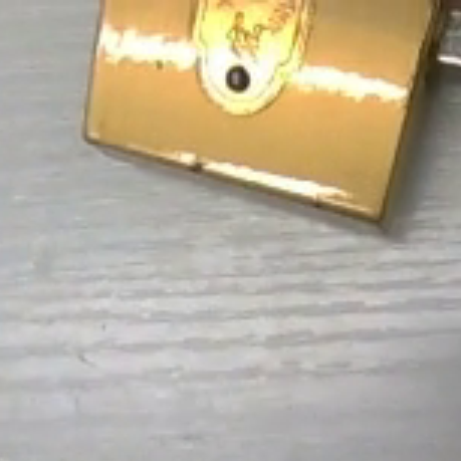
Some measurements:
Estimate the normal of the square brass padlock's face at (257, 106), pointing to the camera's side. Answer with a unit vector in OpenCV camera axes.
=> x=-0.26, y=0.03, z=-0.97
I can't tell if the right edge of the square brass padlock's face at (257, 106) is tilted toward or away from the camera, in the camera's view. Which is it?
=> Toward
